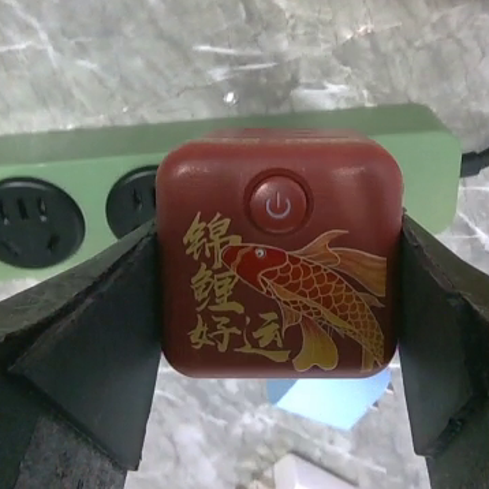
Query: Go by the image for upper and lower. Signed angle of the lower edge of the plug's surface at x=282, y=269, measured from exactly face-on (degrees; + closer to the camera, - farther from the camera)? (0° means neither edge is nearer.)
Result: -11
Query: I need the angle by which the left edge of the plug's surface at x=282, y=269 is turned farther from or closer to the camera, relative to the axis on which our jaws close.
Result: Closer by 3°.
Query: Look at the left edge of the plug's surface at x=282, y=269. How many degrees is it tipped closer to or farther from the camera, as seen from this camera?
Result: 0°.
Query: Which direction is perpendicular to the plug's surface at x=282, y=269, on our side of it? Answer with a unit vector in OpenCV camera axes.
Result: [-0.06, 0.14, -0.99]
